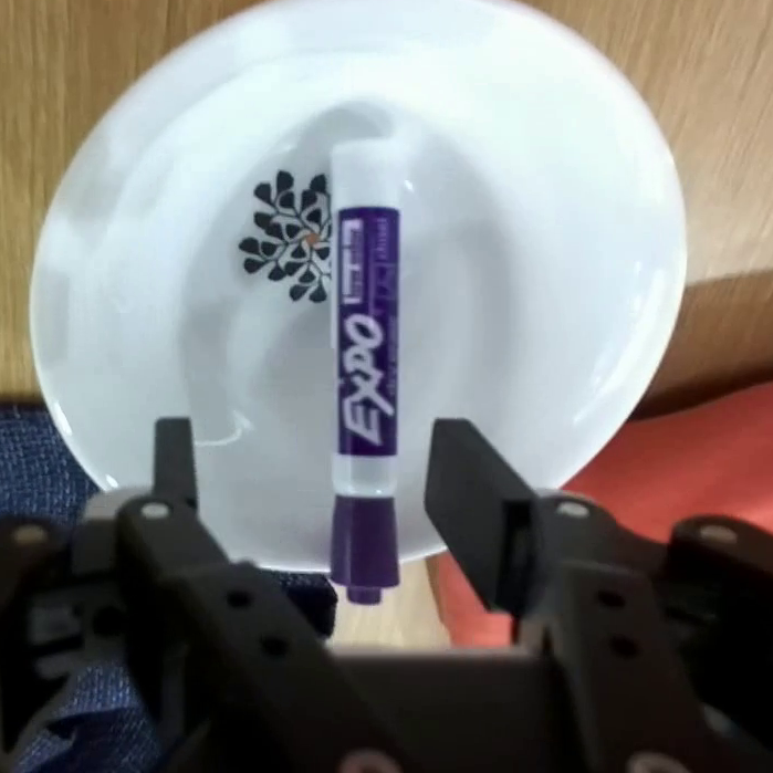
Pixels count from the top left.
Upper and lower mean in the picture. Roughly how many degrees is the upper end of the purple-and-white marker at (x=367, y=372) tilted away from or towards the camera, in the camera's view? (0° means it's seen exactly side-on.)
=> 6 degrees towards the camera.
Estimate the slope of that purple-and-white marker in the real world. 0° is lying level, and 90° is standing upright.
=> 25 degrees.
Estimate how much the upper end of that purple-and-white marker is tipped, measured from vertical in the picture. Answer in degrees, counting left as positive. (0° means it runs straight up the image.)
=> 0
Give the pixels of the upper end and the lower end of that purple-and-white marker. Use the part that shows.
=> (x=367, y=140) and (x=367, y=604)
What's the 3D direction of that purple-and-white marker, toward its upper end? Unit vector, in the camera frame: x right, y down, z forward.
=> [0.00, -0.99, -0.12]
